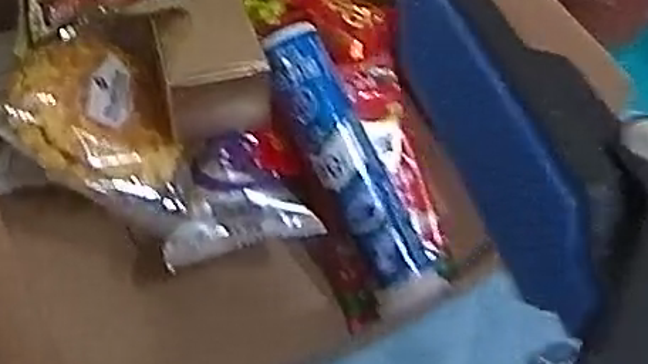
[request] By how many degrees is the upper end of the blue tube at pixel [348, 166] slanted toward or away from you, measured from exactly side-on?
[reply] Away from me by 3°.
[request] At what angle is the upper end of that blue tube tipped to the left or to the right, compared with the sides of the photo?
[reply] To the left by 27°.
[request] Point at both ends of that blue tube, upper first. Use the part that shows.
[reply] [277, 30] and [417, 300]
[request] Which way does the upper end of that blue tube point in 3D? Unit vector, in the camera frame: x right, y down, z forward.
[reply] x=-0.45, y=-0.89, z=0.06
